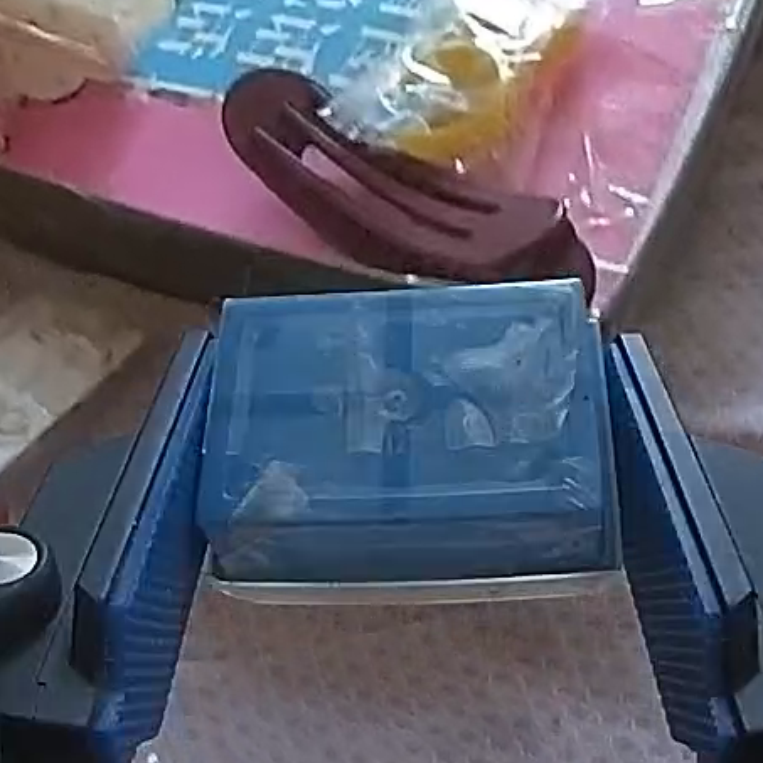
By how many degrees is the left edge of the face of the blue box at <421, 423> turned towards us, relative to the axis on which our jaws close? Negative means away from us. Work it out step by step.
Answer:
Normal (right, down, forward): (-0.07, -0.48, -0.87)
Line between the fingertips: (1.00, 0.01, -0.03)
Result: -3
